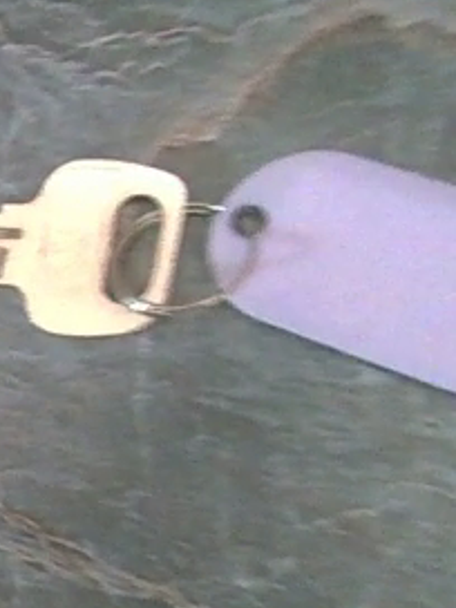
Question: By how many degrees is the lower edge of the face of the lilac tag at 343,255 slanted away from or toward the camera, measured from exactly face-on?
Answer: 7° toward.

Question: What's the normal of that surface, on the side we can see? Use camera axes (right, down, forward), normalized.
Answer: (0.04, -0.09, -1.00)

